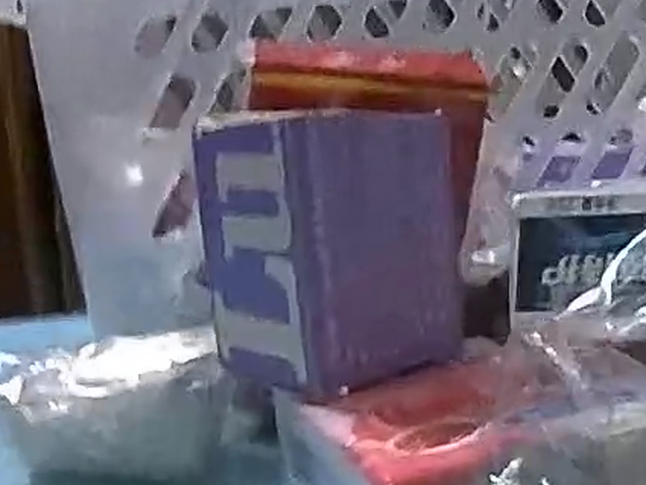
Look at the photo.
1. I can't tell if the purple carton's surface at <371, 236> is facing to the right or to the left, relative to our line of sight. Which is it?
Right
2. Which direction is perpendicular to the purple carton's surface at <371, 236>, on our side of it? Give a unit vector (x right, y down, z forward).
x=0.47, y=0.08, z=-0.88
